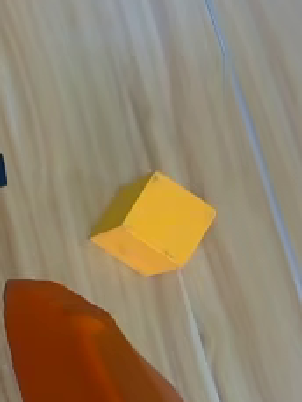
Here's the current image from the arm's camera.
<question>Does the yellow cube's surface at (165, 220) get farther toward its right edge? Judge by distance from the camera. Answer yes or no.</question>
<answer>yes</answer>
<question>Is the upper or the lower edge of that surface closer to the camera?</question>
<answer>lower</answer>
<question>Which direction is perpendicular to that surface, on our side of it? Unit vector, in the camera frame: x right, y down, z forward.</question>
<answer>(0.47, -0.20, -0.86)</answer>
